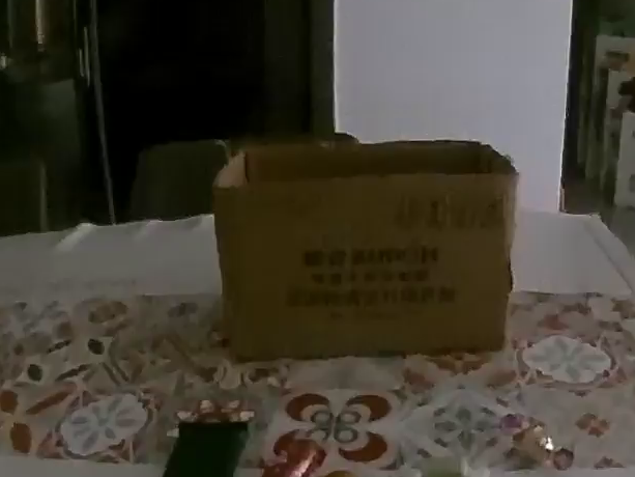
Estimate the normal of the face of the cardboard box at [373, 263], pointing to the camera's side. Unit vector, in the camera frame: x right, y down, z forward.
[-0.06, 0.35, -0.94]
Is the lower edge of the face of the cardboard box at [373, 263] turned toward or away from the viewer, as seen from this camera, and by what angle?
23 degrees away
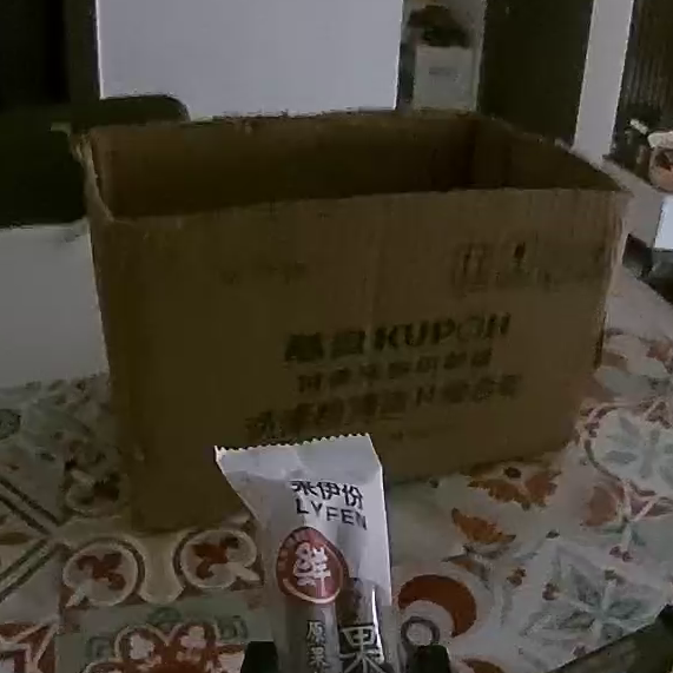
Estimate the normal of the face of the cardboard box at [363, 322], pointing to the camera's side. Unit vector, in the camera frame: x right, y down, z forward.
[0.33, 0.50, -0.80]
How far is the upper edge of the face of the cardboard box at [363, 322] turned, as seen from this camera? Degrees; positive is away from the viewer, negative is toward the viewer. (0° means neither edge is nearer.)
-32
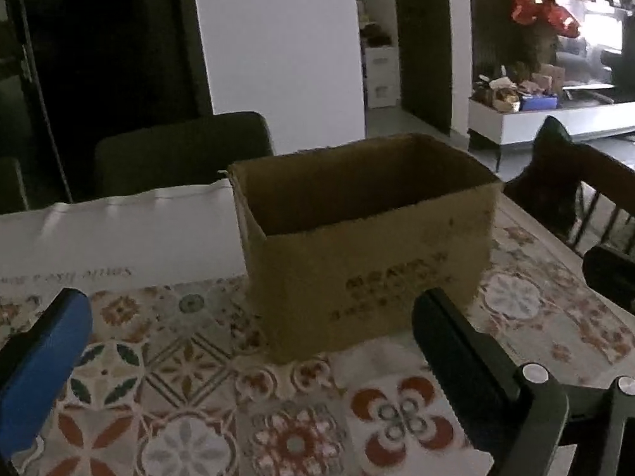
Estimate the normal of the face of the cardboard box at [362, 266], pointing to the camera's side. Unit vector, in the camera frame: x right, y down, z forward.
[0.31, 0.55, -0.78]
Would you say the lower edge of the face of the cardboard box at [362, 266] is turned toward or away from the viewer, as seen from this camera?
away
